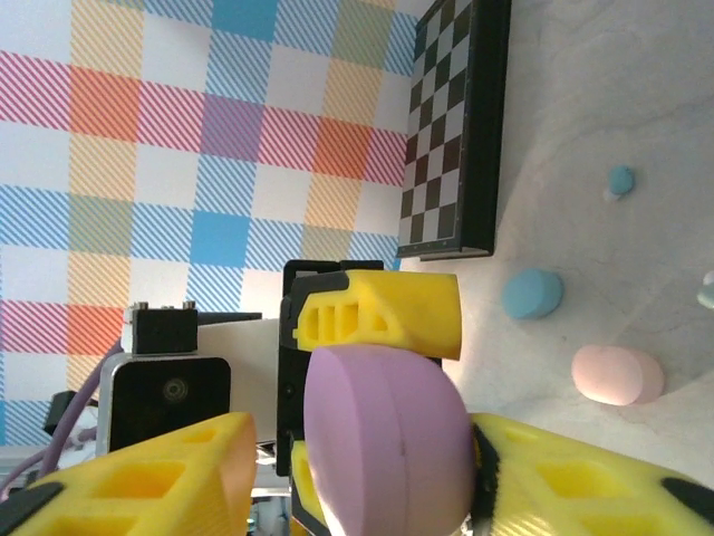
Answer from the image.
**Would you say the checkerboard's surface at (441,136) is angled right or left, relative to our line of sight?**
left

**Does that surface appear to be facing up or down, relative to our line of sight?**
up

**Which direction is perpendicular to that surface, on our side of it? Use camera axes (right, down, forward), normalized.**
[-0.95, -0.10, -0.31]

